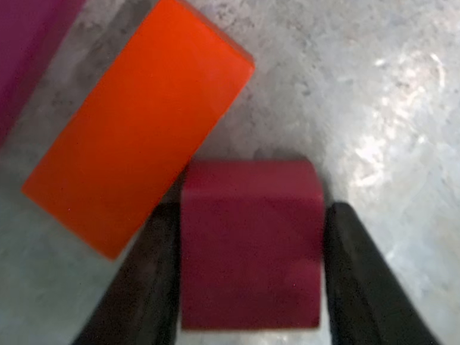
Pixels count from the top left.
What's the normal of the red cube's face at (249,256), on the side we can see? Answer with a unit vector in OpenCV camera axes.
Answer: x=0.01, y=0.38, z=-0.92
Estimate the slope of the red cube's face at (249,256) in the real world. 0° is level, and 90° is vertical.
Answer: 3°.
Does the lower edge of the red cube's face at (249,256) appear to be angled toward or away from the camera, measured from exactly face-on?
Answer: Away.
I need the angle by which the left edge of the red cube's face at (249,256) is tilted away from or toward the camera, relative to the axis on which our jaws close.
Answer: 3° toward.
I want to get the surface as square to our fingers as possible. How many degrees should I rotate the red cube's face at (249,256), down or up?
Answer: Turn it 27° down.
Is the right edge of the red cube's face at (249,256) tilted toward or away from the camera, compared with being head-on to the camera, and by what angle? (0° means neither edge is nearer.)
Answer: 3° away.
